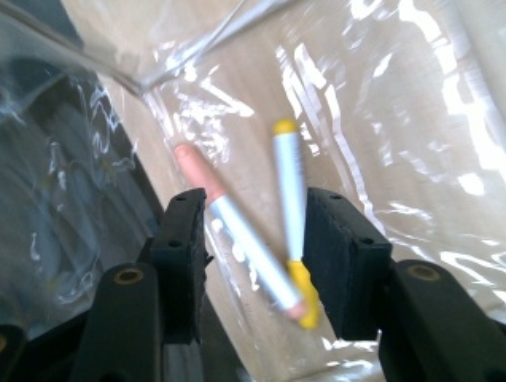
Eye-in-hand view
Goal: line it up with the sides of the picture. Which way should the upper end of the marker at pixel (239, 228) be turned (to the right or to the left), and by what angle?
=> turn it 35° to the right
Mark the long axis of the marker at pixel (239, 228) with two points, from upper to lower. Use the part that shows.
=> (179, 145) and (302, 317)
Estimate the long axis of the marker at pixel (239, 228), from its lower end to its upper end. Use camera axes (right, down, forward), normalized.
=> [-0.58, -0.81, 0.01]
